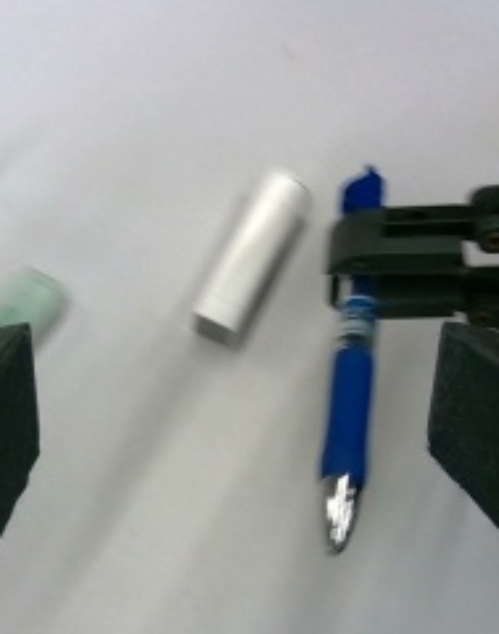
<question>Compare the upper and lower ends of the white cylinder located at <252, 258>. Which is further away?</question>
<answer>upper</answer>
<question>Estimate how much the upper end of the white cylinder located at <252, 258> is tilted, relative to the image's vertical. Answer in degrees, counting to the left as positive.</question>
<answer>-30</answer>
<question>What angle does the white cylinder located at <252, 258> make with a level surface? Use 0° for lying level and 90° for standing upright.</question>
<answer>2°</answer>
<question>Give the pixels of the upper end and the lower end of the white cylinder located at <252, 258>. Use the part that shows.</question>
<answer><299, 177> and <206, 336></answer>
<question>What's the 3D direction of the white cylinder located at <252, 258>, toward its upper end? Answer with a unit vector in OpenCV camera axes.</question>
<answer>x=0.43, y=-0.77, z=0.47</answer>
